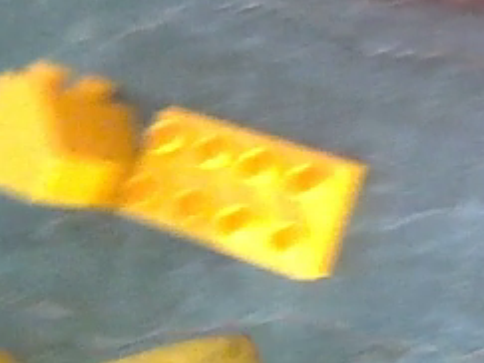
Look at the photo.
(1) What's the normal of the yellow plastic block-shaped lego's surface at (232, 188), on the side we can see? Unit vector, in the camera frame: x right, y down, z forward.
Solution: [-0.60, -0.10, -0.80]
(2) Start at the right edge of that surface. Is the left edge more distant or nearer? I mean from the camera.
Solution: more distant
